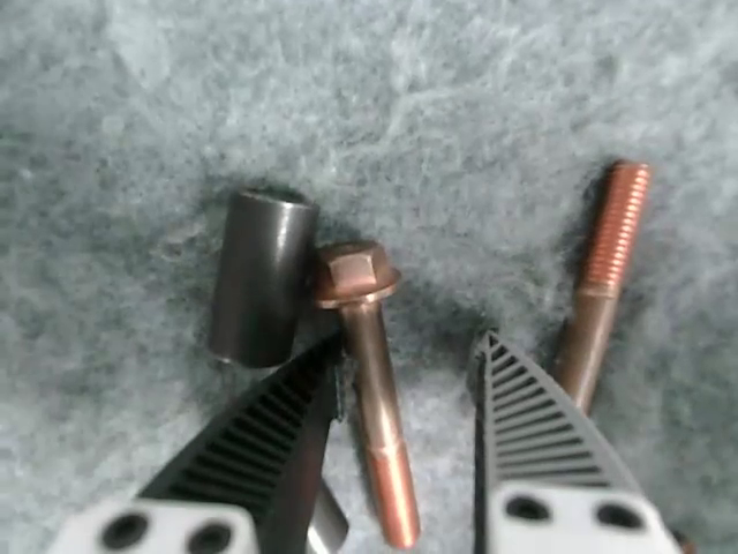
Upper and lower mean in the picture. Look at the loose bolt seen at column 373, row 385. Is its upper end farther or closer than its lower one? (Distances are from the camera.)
closer

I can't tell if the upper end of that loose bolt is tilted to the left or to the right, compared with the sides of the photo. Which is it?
left

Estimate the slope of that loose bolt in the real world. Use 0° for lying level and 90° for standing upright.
5°

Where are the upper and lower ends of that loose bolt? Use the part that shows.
column 346, row 241 and column 404, row 548

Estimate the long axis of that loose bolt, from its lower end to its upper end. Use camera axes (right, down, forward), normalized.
(-0.17, -0.95, -0.27)

